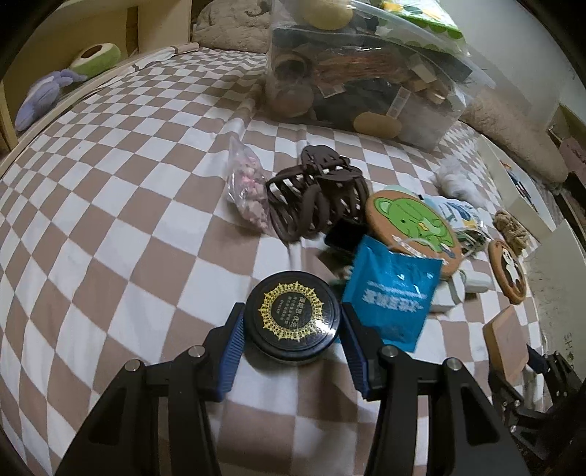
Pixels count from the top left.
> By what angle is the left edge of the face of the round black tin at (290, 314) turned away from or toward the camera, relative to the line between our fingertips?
0 degrees
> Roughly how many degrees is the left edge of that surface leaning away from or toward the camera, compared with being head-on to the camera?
1 degree toward
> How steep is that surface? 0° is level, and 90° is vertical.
12 degrees
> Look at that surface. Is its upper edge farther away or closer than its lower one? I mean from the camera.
Farther away
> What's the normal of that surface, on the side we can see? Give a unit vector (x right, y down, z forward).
x=0.02, y=-0.64, z=-0.77
